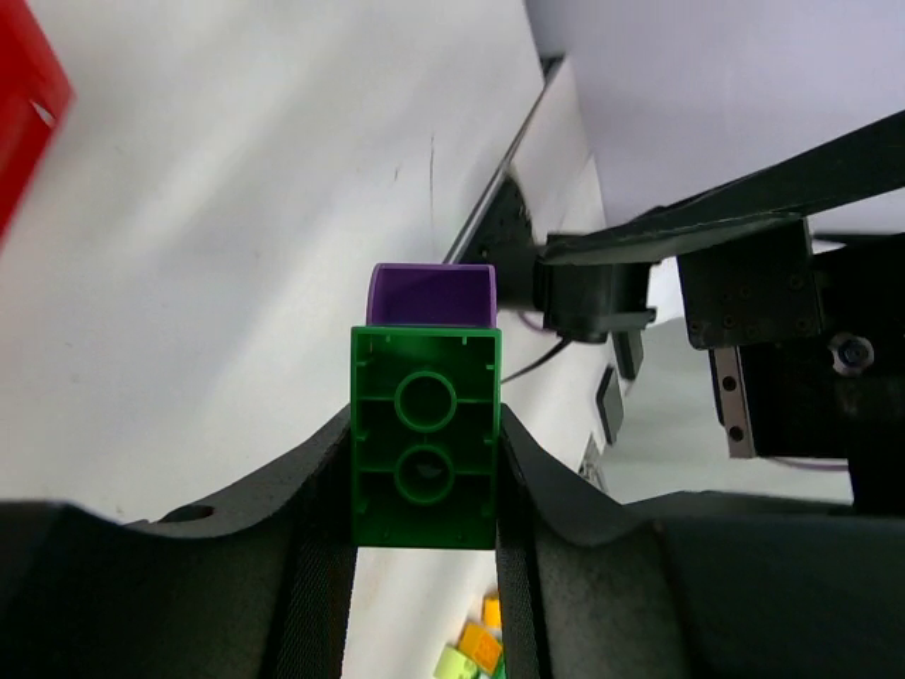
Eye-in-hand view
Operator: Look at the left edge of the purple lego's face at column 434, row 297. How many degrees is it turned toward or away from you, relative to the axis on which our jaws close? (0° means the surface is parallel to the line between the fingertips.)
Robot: 4 degrees away
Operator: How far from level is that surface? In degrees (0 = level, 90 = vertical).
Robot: 62 degrees
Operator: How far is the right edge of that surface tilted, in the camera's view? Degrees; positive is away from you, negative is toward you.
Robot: -6
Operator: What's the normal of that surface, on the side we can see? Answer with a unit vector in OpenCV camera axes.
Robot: x=-0.07, y=0.00, z=-1.00
